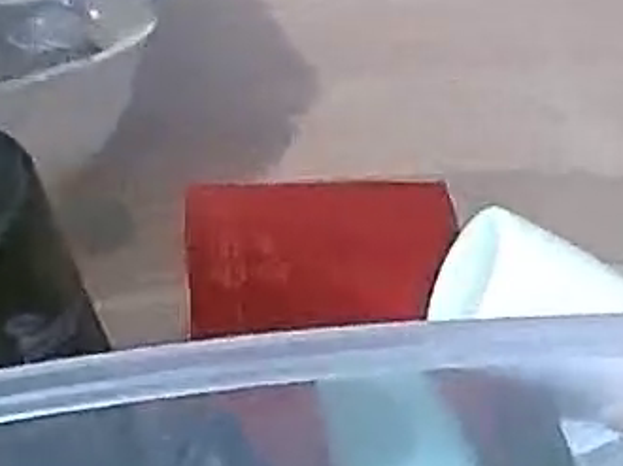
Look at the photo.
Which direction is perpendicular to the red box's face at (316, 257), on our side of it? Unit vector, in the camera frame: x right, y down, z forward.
x=0.07, y=-0.78, z=-0.62
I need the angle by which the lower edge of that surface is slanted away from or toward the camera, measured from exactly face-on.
50 degrees toward
